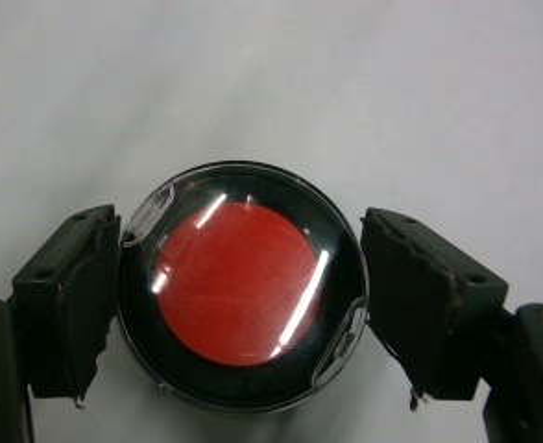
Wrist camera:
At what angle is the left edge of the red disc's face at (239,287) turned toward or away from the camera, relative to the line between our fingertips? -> 0°
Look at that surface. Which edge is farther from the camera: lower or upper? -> The upper edge
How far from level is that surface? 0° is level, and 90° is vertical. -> 2°
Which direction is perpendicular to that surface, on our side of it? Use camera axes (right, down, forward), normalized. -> [0.16, -0.35, -0.92]
